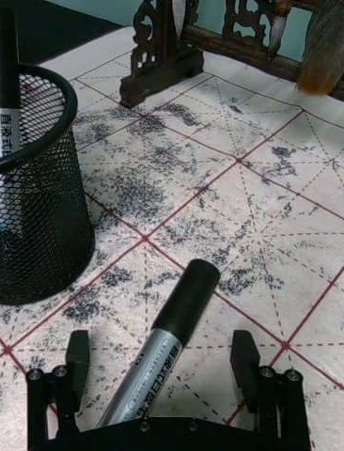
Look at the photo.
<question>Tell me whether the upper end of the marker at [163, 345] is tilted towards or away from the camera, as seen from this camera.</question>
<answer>Away.</answer>
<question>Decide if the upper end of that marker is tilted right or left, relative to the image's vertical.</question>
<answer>Right.</answer>
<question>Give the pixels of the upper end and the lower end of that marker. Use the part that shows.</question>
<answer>[209, 263] and [111, 437]</answer>
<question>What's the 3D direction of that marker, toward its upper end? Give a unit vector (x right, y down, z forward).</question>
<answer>x=0.46, y=-0.66, z=0.59</answer>
